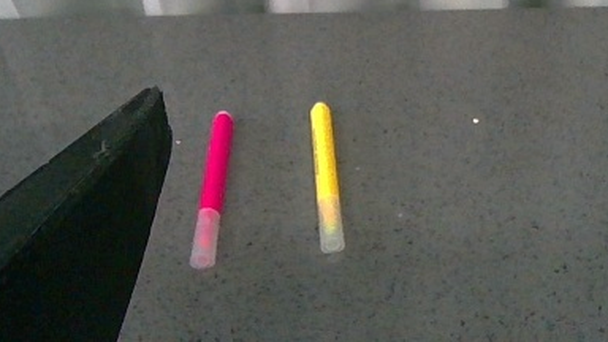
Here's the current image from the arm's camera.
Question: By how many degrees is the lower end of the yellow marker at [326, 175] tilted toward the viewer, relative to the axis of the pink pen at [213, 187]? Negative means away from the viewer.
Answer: 1

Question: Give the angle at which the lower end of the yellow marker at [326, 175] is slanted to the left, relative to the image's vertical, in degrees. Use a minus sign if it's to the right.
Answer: -5

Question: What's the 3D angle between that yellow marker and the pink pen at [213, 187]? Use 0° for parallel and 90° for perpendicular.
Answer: 4 degrees.

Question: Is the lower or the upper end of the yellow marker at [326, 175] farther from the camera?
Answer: Upper.

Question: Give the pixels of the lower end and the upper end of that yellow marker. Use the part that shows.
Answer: [333, 252] and [319, 103]

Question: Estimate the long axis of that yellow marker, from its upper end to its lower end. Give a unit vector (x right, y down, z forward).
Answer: (0.06, 0.76, -0.65)

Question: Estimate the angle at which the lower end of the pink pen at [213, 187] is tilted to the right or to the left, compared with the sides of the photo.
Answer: 9 degrees left.

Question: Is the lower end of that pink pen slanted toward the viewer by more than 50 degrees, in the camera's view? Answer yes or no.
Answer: No.

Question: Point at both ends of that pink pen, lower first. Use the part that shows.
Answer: [200, 268] and [225, 111]

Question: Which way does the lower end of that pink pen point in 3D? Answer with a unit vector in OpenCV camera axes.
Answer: (0.00, 0.78, -0.63)

